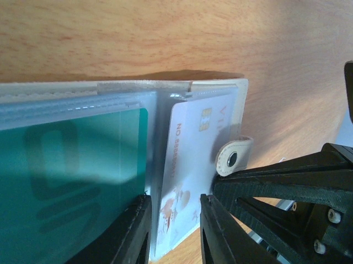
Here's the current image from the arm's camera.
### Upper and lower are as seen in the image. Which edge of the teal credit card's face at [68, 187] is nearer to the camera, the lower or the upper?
Upper.

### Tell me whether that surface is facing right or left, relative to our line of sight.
Right.

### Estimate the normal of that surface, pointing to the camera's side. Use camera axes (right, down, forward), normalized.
(0.73, 0.29, -0.62)

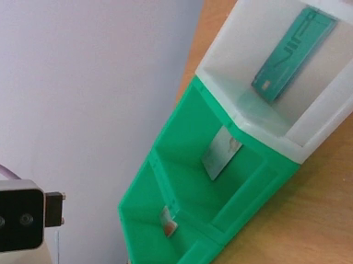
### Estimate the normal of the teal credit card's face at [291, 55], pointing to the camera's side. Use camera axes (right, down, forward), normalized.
(-0.82, -0.27, -0.50)

